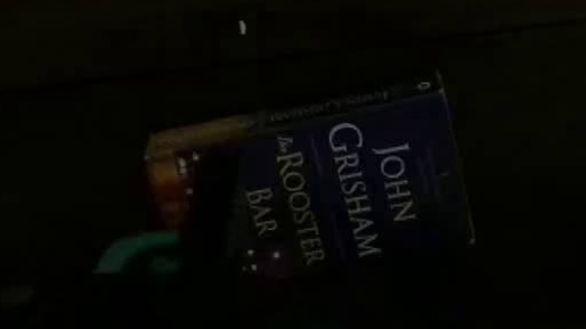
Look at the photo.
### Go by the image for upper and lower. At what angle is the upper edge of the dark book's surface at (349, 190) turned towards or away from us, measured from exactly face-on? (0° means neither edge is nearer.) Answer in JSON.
{"direction": "towards", "degrees": 28}

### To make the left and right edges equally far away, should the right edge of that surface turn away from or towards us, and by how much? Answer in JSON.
{"turn": "away", "degrees": 4}

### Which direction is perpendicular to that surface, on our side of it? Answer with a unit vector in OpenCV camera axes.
[-0.13, 0.44, -0.89]

